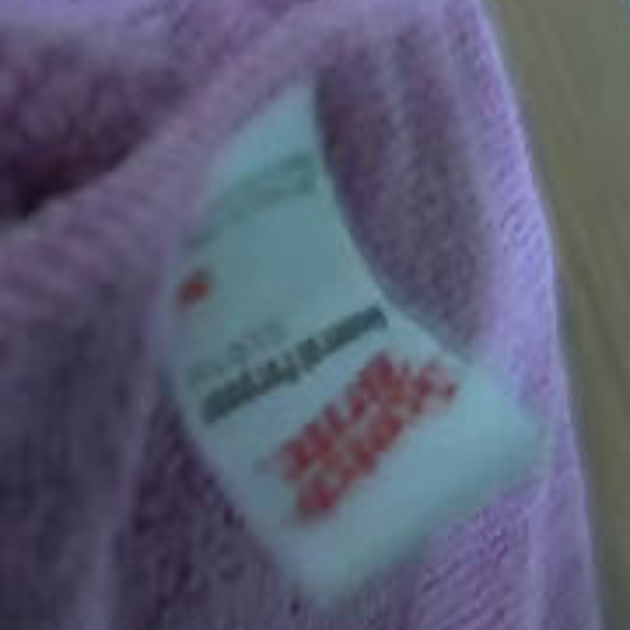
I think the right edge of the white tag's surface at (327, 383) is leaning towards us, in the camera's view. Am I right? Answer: no
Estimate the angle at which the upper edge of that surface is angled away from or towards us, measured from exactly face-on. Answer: 7° away from us
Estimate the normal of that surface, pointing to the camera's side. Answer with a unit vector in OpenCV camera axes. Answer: [0.62, -0.14, -0.77]
